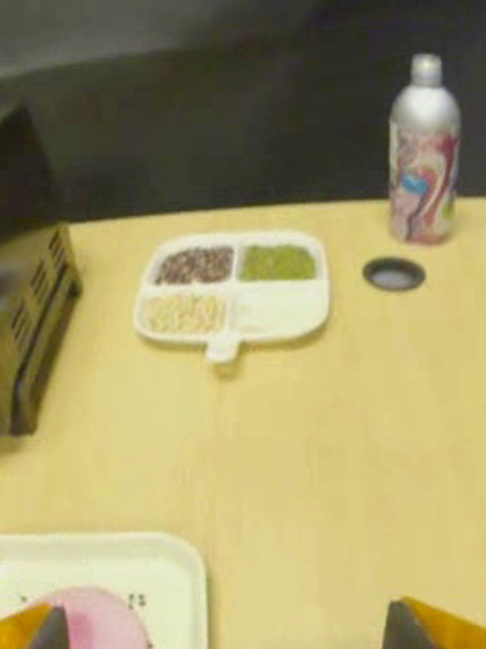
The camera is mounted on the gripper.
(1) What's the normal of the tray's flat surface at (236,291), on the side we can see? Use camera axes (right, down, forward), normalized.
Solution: (-0.10, -0.78, -0.62)
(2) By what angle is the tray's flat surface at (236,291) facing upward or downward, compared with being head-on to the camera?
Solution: Up by 55°.
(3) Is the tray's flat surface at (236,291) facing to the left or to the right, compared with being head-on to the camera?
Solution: Left.
